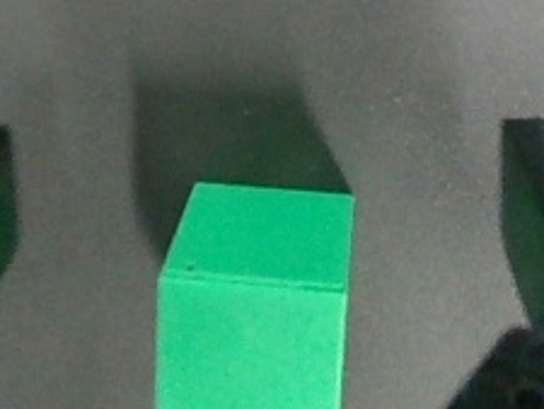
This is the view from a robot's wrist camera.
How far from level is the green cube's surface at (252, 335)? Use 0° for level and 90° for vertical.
1 deg

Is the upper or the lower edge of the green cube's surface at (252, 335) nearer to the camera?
Upper

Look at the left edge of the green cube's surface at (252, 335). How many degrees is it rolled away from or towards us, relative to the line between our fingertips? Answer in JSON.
{"direction": "away", "degrees": 3}

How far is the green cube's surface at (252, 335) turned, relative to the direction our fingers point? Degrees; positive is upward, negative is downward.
-2

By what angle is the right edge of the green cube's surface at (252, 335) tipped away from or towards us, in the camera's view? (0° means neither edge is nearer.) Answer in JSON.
{"direction": "towards", "degrees": 8}

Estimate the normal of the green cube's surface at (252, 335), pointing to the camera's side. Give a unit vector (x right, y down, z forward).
(-0.10, 0.48, -0.87)

